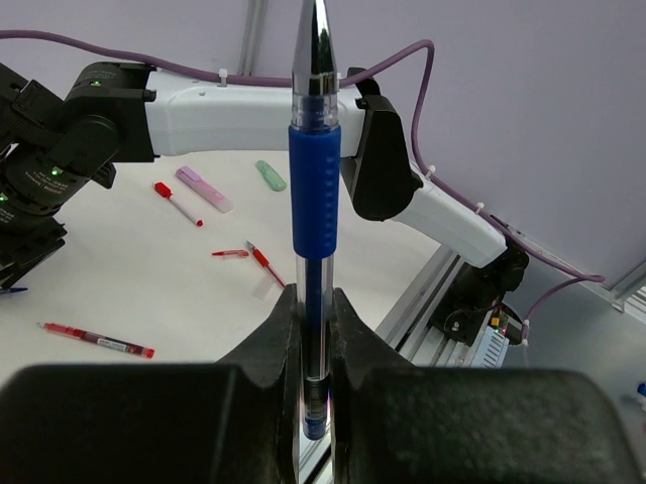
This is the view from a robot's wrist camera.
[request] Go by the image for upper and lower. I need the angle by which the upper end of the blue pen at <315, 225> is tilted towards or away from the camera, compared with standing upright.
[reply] 2° away.
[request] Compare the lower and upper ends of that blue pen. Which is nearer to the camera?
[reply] Upper.
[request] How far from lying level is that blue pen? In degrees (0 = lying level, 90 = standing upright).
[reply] 72°.
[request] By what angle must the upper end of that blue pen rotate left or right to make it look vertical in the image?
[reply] 0°.
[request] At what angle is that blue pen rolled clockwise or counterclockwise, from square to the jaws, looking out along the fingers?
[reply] 0°.
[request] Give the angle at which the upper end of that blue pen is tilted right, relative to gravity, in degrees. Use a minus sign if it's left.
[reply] -17
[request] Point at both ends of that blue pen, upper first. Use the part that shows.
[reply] <315, 0> and <315, 439>
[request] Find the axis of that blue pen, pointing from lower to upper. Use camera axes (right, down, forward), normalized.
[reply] [0.01, -0.82, -0.57]
